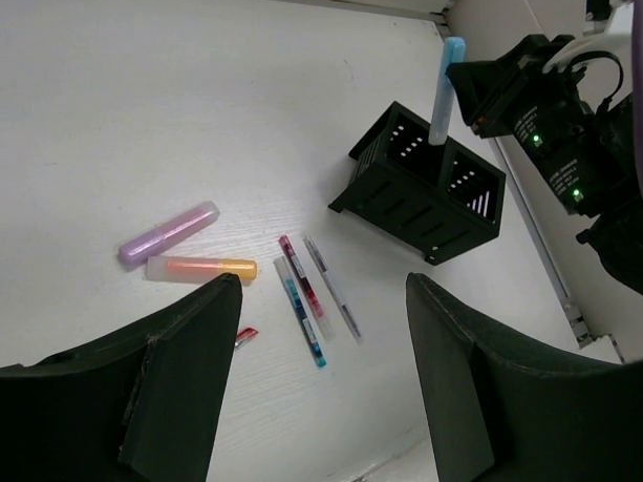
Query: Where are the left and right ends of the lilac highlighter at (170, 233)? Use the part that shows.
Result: (120, 260) and (217, 207)
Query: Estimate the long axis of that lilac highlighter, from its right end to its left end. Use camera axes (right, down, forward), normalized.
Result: (-0.68, 0.49, -0.55)
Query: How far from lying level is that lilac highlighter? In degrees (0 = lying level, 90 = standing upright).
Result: 2°
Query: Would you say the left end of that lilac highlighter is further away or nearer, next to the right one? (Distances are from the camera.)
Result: nearer
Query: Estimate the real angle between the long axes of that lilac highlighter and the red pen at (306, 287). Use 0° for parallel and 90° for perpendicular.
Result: 78°
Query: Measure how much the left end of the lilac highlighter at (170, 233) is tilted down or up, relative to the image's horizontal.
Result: down by 28°
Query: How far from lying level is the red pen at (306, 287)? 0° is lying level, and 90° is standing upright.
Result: 3°
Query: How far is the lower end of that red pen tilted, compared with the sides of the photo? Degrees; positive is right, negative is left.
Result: 25
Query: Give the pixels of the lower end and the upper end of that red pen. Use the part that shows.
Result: (330, 339) and (282, 235)
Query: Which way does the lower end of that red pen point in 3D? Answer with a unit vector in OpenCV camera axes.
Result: (0.43, 0.90, -0.10)
